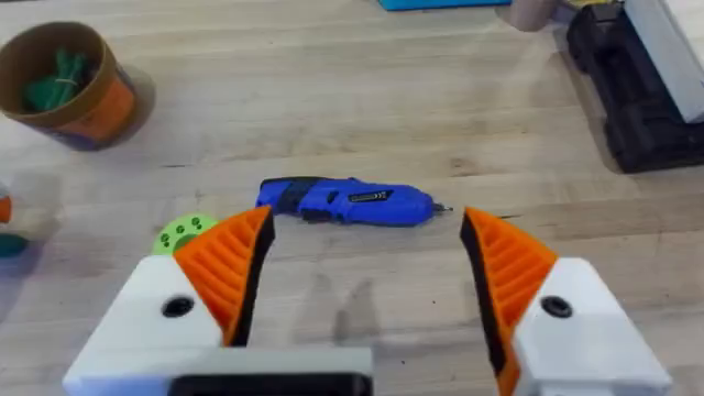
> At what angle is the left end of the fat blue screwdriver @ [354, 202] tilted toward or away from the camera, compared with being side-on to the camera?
away from the camera by 6 degrees
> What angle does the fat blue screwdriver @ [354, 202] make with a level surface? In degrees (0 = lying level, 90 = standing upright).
2 degrees
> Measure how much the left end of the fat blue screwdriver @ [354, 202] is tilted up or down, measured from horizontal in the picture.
up by 6 degrees
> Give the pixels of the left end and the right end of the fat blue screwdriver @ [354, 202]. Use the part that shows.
[257, 193] and [451, 212]
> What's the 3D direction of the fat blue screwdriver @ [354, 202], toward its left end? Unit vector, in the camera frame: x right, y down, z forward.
[-0.99, -0.10, 0.11]
